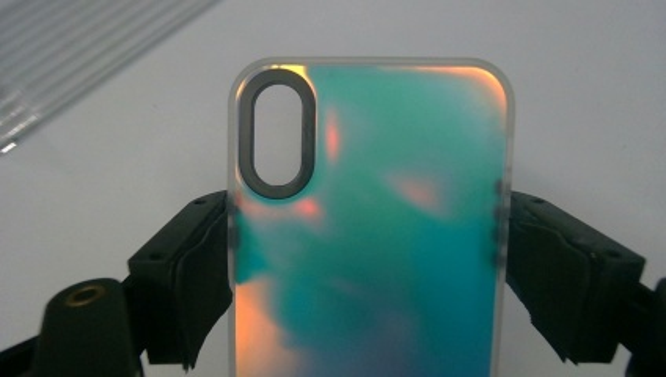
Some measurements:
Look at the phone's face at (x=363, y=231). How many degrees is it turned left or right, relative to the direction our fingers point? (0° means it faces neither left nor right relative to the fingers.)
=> left by 2°
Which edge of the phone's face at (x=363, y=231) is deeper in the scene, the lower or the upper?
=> lower
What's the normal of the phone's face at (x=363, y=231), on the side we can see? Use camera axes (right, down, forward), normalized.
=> x=-0.02, y=0.13, z=-0.99
